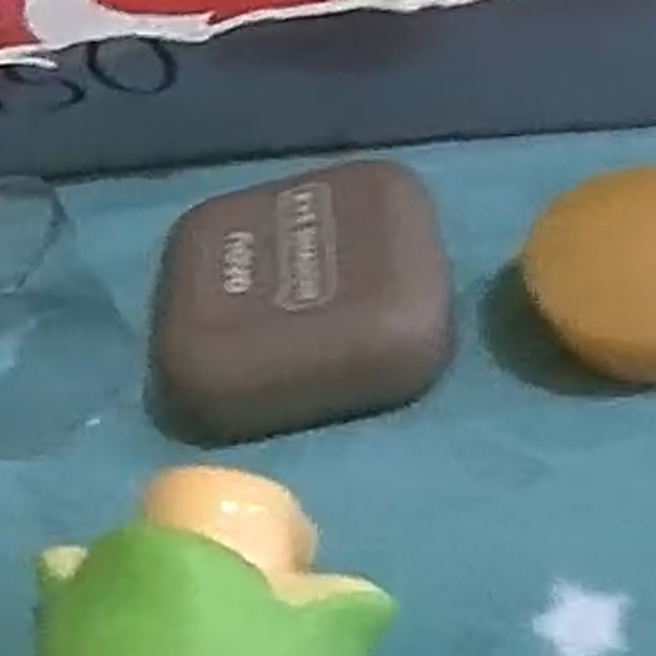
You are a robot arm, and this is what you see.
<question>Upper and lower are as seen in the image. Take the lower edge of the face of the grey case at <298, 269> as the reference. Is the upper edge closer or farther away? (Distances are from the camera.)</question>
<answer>Farther away.</answer>
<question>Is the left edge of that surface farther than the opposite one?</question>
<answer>Yes.</answer>
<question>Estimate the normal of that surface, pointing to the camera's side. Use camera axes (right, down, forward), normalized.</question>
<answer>(-0.25, -0.66, -0.71)</answer>
